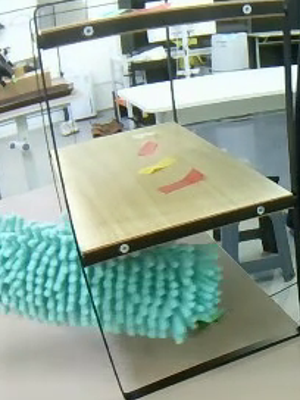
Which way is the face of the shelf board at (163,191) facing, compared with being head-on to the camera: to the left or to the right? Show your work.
Normal (right, down, forward): x=-0.17, y=-0.92, z=-0.34
Result: Left.
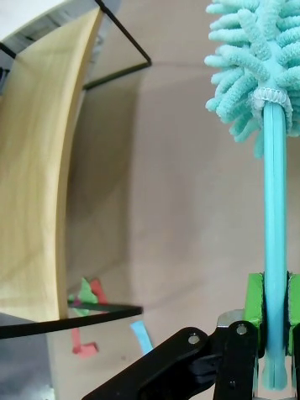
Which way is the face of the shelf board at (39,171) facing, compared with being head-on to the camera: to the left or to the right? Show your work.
Normal (right, down, forward): x=-0.51, y=-0.19, z=-0.84
Result: Left.
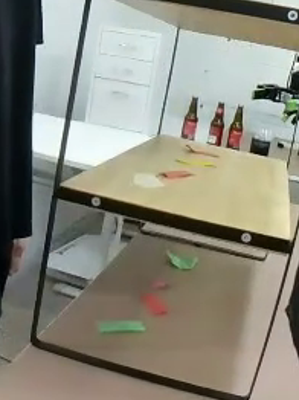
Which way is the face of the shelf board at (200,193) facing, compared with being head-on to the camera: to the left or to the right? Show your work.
Normal (right, down, forward): x=0.19, y=-0.94, z=-0.28
Result: Right.
